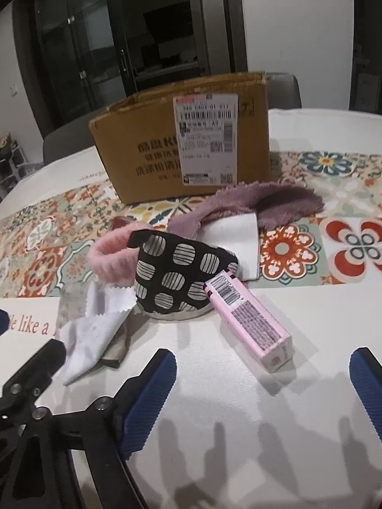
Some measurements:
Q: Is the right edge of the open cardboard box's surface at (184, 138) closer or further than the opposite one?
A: closer
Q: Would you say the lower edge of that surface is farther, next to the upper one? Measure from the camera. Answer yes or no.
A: yes
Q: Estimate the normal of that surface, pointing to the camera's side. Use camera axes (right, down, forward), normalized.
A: [-0.19, 0.75, -0.63]
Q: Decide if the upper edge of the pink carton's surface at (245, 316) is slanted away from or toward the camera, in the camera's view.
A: away
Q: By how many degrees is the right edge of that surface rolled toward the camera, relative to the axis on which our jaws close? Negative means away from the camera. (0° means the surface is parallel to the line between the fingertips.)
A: 7
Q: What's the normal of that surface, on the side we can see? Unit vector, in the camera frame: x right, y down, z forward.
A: [-0.33, -0.63, -0.70]
